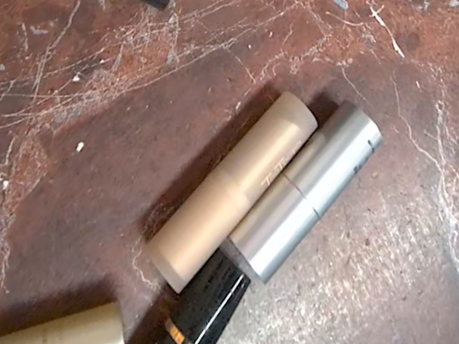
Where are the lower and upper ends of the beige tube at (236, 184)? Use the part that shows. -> (159, 271) and (304, 105)
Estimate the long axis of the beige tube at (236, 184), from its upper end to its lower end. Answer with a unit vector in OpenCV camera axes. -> (-0.72, 0.69, -0.09)
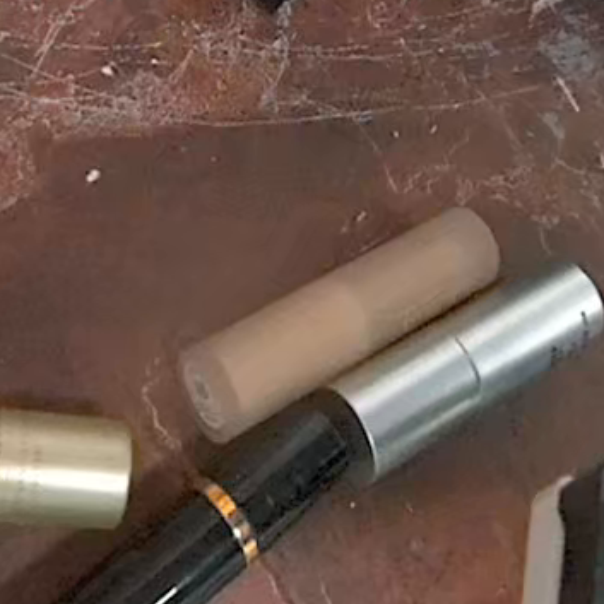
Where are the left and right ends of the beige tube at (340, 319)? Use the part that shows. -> (189, 406) and (491, 232)
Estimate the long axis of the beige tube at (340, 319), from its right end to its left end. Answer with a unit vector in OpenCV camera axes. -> (-0.78, 0.40, -0.47)
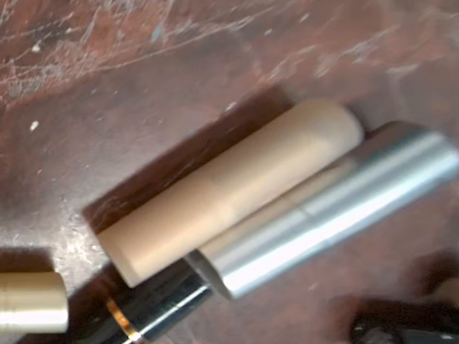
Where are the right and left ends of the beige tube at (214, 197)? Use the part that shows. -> (350, 112) and (112, 262)
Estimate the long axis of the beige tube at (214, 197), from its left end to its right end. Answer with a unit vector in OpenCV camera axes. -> (0.75, -0.56, 0.35)
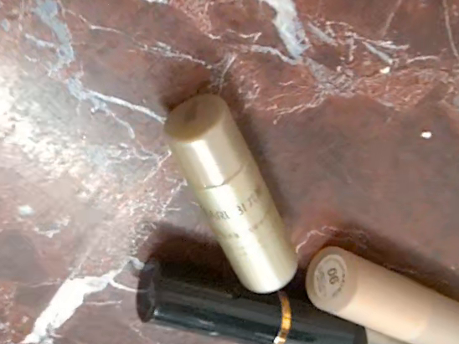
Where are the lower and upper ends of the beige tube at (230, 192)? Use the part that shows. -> (278, 289) and (184, 101)
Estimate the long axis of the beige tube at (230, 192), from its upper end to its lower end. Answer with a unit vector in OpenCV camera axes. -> (0.36, 0.70, 0.62)
